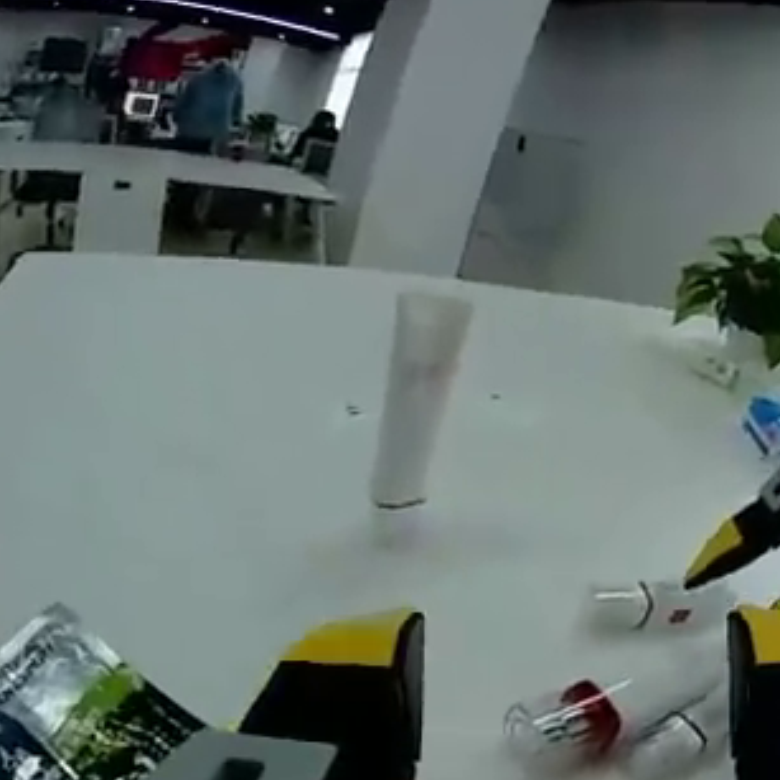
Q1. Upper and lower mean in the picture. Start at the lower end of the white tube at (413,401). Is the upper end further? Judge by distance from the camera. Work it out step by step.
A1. Ends: upper (438,293); lower (392,509)
Axis, lower to upper (right, down, forward): (0.20, -0.93, -0.31)
Result: no

